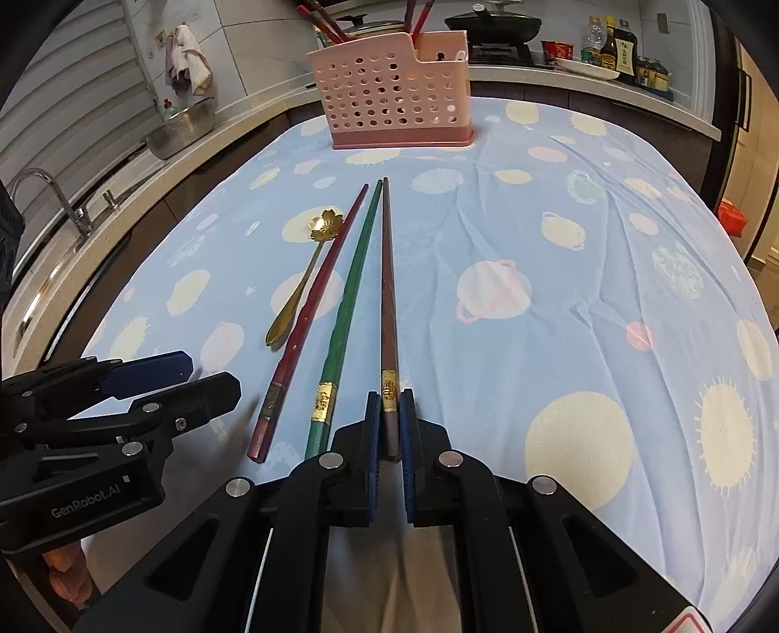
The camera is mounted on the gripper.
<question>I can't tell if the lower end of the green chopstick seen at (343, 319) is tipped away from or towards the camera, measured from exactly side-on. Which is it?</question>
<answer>Towards the camera</answer>
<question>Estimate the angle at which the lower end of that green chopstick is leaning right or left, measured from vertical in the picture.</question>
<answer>Left by 13 deg</answer>
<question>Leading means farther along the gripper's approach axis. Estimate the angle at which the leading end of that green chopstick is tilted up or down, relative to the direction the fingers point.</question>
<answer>Up by 39 deg</answer>
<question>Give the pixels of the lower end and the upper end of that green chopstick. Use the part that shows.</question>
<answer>(313, 461) and (381, 180)</answer>
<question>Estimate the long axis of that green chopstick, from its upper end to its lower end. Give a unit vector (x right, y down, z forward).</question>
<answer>x=-0.10, y=0.78, z=-0.62</answer>
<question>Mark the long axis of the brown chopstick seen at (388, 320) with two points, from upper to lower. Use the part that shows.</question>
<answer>(385, 178) and (391, 461)</answer>
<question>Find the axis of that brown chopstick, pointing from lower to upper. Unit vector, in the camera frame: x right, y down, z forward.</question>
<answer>x=-0.02, y=-0.76, z=0.65</answer>
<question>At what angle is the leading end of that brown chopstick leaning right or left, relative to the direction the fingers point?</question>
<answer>Left by 2 deg</answer>
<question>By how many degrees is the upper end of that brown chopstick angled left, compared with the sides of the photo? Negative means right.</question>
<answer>1</answer>
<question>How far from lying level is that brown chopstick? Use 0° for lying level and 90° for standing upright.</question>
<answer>2 deg</answer>
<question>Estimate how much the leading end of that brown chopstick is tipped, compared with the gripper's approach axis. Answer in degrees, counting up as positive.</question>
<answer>36</answer>
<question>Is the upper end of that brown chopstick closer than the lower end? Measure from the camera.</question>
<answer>Nope</answer>
